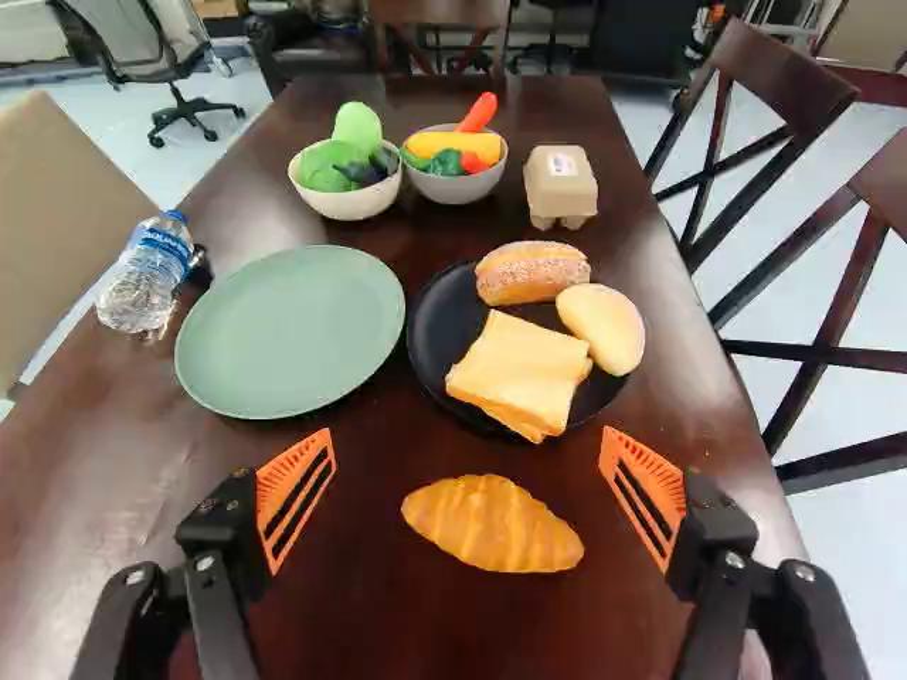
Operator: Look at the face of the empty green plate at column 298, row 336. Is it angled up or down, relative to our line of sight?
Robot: Up.
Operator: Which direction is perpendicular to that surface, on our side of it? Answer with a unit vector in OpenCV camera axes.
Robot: x=-0.04, y=-0.57, z=-0.82
